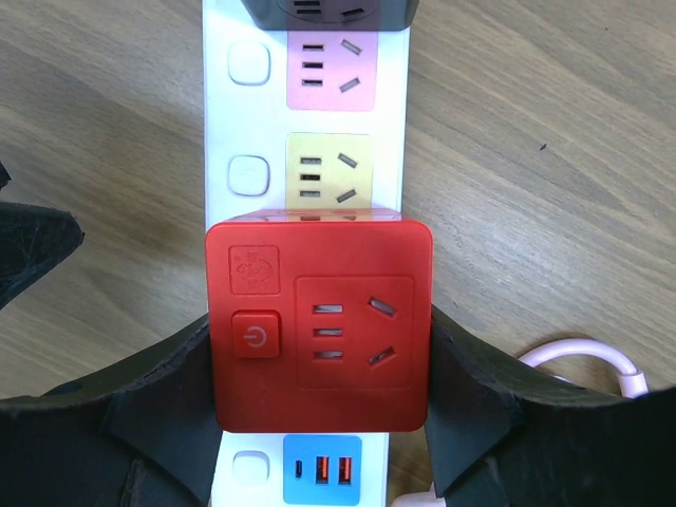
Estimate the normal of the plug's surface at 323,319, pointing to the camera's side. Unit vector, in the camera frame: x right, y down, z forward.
(0.02, 0.21, -0.98)
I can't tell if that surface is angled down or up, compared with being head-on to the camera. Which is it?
Down
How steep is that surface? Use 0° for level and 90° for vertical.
3°
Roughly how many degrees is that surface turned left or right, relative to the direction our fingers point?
Right by 2°
